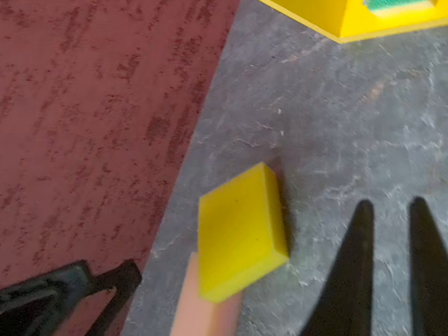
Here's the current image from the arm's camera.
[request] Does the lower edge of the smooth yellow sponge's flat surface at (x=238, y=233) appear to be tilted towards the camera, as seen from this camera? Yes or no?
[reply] yes
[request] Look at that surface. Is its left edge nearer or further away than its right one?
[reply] further away
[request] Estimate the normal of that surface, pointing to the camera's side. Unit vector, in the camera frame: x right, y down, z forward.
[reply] x=-0.63, y=-0.39, z=-0.67
